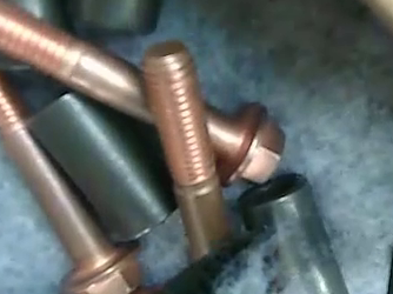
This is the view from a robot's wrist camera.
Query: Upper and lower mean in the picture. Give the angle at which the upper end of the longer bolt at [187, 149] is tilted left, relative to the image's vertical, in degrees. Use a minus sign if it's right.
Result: 13
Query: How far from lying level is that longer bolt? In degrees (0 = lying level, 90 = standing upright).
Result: 13 degrees.
